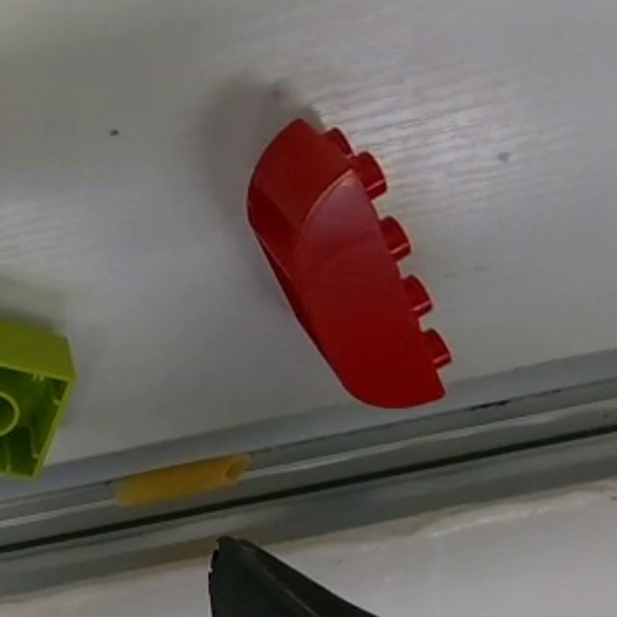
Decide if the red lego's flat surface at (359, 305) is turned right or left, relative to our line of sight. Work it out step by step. Normal (right, down, forward): [0.33, 0.46, -0.83]
Result: right
